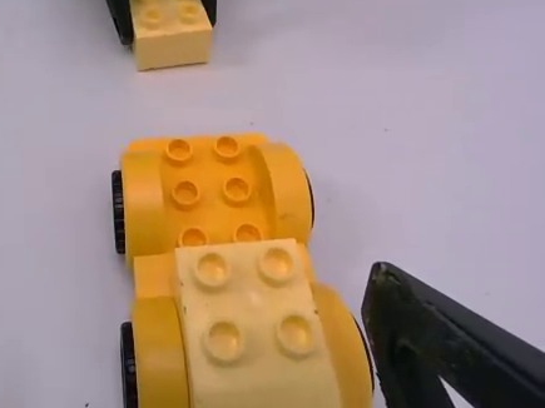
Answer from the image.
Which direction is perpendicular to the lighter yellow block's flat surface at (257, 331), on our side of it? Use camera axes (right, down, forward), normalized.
(0.25, -0.40, -0.88)
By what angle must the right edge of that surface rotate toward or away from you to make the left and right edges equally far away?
turn it toward me by 13 degrees
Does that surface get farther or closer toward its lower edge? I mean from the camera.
closer
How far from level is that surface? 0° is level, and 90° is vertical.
5 degrees
